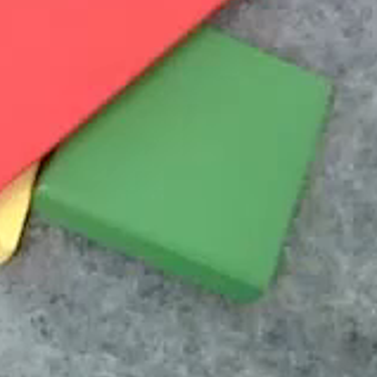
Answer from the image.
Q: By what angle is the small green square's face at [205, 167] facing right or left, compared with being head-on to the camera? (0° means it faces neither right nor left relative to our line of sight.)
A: 22° right
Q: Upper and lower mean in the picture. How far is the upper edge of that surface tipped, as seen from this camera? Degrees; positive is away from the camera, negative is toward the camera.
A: 17
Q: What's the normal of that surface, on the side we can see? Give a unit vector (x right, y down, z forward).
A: [0.35, -0.25, -0.90]
